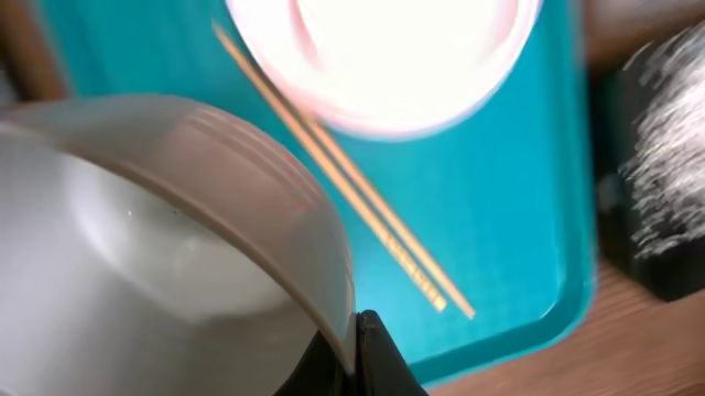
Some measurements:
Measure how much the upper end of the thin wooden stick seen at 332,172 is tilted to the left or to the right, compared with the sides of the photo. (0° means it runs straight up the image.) 39 degrees left.
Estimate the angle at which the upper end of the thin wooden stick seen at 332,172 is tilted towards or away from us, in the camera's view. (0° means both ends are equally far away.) 13 degrees towards.
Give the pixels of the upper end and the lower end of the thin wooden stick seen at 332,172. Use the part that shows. 210,23 and 444,308
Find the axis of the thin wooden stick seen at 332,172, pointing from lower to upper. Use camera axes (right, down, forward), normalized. [-0.61, -0.74, -0.27]
